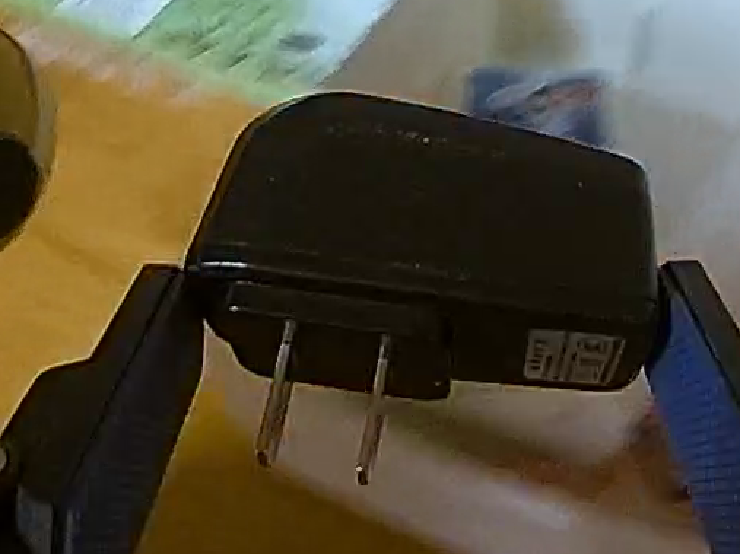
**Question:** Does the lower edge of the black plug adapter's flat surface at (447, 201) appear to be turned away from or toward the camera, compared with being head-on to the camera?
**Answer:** toward the camera

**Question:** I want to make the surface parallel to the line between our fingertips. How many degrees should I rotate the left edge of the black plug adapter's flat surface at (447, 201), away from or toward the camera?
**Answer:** 0°

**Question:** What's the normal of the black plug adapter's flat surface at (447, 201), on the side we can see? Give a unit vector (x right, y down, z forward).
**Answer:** (-0.04, -0.49, -0.87)

